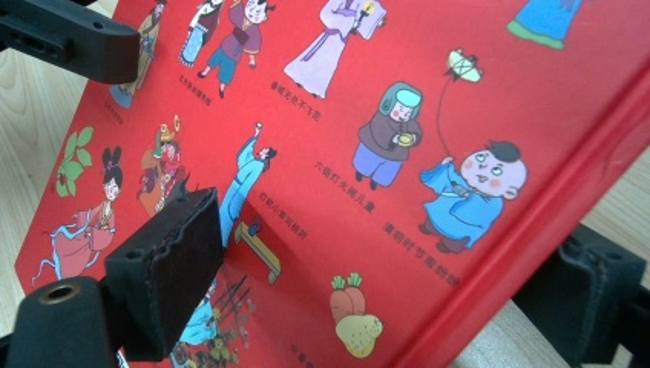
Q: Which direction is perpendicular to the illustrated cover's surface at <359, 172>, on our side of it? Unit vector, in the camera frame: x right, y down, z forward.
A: (-0.47, -0.05, -0.88)
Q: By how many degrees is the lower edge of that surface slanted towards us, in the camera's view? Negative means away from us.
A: 5
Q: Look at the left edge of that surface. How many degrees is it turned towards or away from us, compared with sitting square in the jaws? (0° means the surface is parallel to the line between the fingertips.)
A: 29° away
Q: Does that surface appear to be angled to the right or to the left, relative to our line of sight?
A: Left
